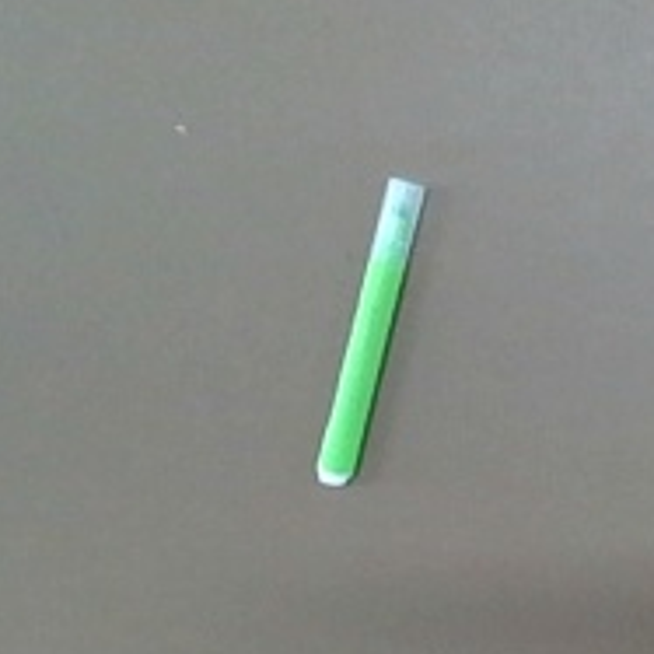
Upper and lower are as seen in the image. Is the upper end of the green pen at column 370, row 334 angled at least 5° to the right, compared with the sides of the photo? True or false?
true
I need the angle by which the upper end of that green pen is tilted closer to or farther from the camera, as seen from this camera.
closer to the camera by 6°
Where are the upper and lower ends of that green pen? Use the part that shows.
column 408, row 179 and column 332, row 488
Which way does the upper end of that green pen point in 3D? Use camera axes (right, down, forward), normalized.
(0.24, -0.97, -0.11)
